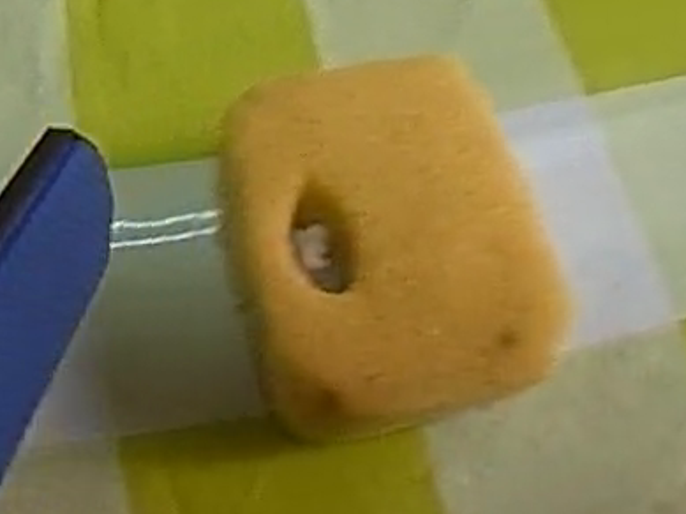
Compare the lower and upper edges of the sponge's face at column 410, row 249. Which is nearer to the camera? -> lower
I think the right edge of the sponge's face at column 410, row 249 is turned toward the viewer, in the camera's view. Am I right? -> no
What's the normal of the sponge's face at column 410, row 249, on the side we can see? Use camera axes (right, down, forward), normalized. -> [0.08, -0.33, -0.94]
